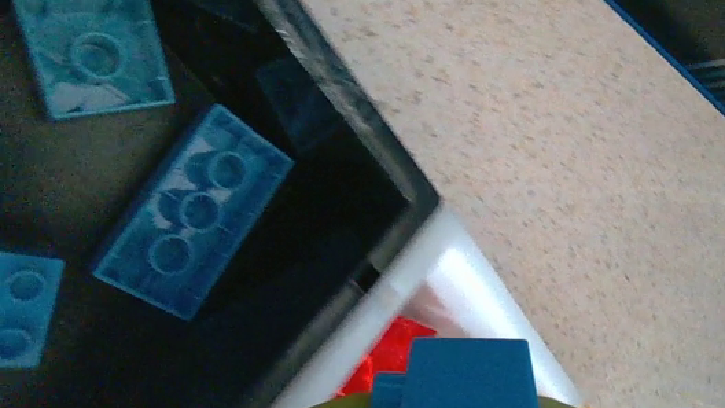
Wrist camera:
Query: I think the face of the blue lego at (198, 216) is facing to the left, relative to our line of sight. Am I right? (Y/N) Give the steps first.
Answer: Normal (right, down, forward): [0.42, 0.04, -0.91]
Result: N
